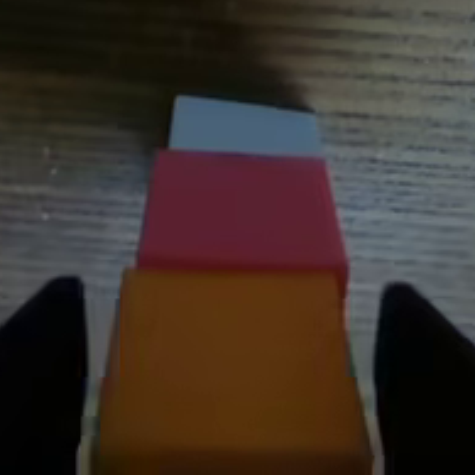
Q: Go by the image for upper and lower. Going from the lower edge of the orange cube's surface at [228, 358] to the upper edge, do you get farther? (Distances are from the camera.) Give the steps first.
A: Normal (right, down, forward): [0.05, -0.81, -0.58]
Result: Yes.
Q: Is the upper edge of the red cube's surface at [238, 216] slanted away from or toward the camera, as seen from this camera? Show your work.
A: Normal (right, down, forward): [0.05, -0.83, -0.56]
Result: Away from the camera.
